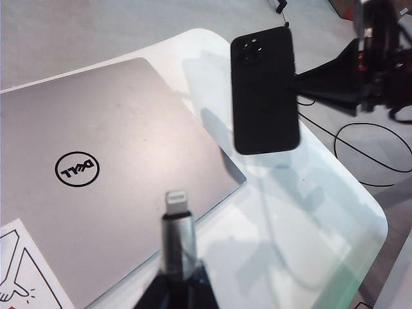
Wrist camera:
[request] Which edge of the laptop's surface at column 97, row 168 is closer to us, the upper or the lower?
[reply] Lower.
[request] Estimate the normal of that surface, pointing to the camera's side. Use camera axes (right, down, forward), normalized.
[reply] (0.37, -0.51, -0.78)
